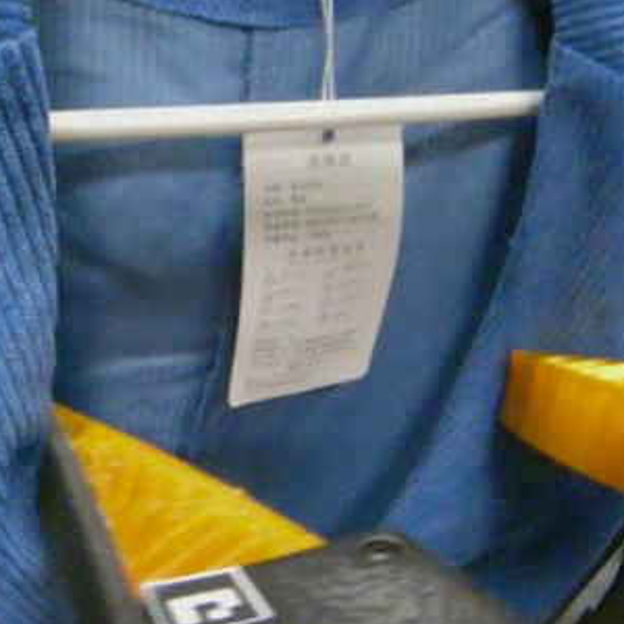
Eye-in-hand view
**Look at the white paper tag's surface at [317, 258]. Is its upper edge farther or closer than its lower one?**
Closer

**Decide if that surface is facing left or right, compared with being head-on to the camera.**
Right

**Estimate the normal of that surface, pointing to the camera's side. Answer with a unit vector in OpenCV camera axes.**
(0.41, 0.44, -0.80)

